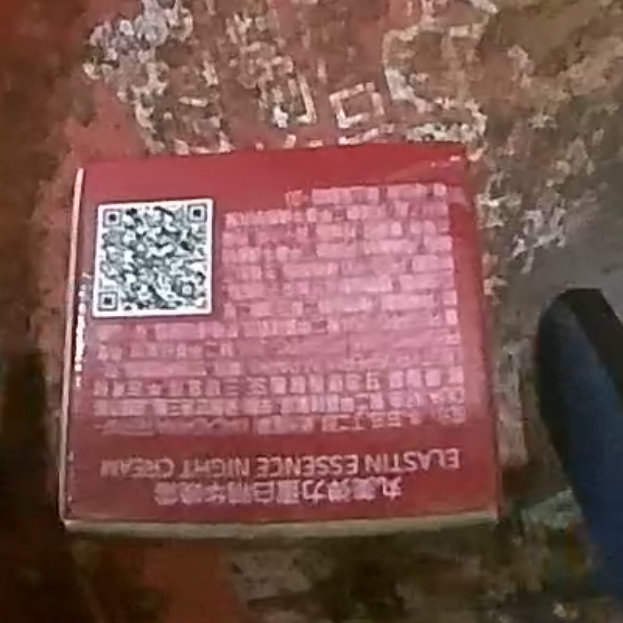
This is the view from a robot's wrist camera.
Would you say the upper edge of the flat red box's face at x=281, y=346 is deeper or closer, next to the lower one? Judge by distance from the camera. deeper
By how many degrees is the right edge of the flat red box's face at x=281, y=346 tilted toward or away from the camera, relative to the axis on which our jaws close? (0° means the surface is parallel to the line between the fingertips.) 7 degrees toward
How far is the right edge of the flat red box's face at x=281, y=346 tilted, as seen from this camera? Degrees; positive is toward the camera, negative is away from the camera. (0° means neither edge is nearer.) 6
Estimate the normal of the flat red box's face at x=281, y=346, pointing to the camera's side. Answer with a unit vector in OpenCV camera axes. (-0.07, -0.24, -0.97)
